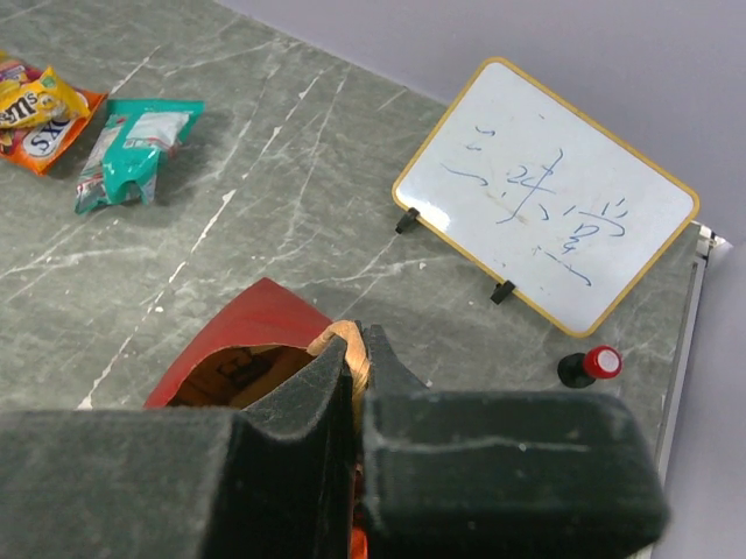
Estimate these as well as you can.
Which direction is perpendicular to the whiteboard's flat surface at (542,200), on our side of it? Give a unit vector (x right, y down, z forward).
[-0.21, 0.09, -0.97]
